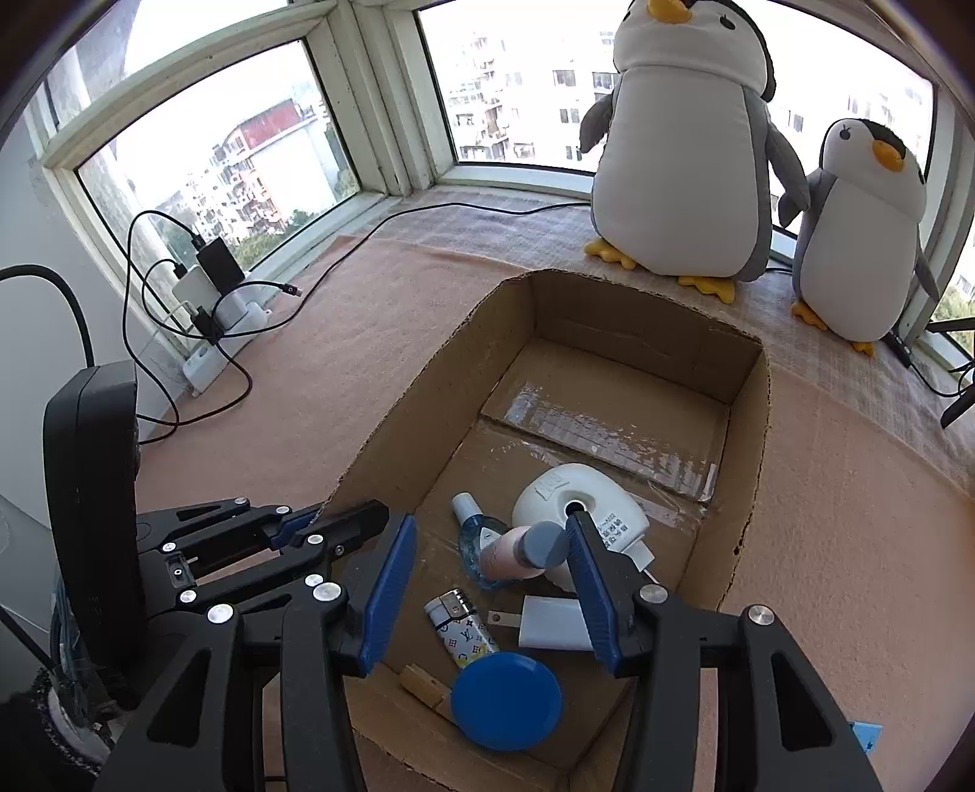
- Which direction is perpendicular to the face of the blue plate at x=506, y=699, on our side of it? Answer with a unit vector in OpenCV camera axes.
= (-0.16, -0.59, -0.79)
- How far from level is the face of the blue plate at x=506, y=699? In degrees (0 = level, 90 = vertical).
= 2°
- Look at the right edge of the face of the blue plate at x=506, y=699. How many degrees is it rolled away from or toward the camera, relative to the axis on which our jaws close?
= toward by 9°
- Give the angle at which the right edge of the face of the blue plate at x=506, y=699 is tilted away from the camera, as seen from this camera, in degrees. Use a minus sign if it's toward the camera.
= -7
